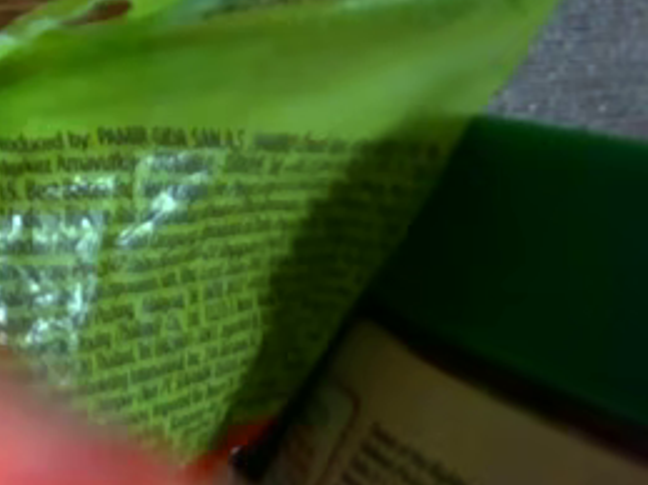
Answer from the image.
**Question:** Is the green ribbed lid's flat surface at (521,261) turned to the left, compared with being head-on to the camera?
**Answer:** yep

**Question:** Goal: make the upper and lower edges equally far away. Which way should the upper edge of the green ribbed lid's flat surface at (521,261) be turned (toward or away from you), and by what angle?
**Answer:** turn it toward me by 14°

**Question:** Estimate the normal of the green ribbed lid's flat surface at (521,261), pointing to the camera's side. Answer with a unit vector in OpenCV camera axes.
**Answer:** (-0.49, -0.24, -0.84)

